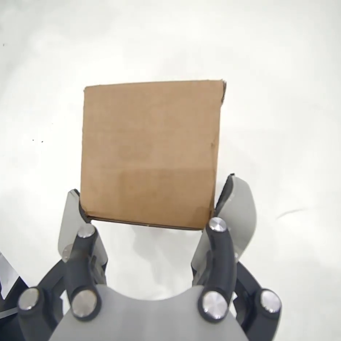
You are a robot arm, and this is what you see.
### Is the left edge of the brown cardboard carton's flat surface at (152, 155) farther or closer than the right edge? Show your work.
Normal (right, down, forward): [-0.09, -0.03, -1.00]
Result: Farther.

